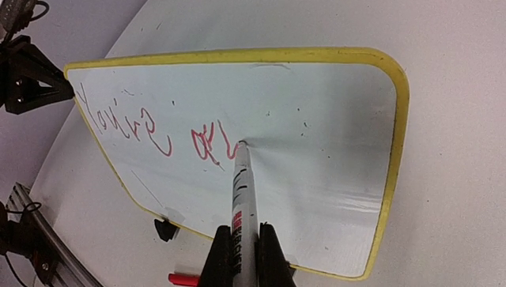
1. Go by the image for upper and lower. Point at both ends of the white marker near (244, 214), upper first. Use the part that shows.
(242, 141) and (245, 286)
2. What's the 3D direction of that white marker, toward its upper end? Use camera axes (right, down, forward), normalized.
x=-0.04, y=-0.43, z=0.90
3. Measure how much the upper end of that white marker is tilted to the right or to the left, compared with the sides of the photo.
1 deg left.
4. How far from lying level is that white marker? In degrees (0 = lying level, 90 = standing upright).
35 deg.
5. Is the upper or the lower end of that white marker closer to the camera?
Lower.
